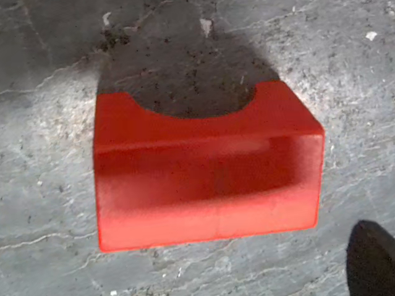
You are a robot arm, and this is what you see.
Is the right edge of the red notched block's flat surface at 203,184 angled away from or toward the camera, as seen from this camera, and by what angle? 12 degrees away
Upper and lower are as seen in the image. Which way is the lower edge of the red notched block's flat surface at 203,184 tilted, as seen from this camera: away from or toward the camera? Away
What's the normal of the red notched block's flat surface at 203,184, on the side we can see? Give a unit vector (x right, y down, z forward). [0.16, 0.51, -0.84]
